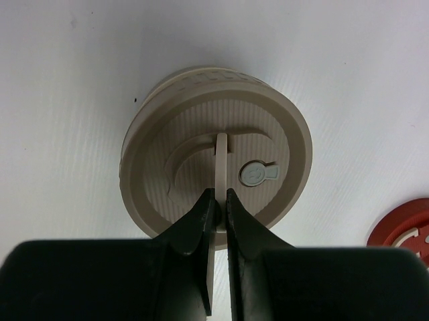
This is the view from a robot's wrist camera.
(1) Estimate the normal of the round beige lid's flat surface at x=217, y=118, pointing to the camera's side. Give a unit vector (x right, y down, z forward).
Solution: [0.20, 0.44, -0.87]
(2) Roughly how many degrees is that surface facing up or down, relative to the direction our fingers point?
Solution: Up by 23 degrees.
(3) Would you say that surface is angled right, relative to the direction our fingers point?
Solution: Yes.
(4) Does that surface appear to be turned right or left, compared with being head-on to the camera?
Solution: Right.
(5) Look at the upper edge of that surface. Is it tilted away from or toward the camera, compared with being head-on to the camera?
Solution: Toward the camera.
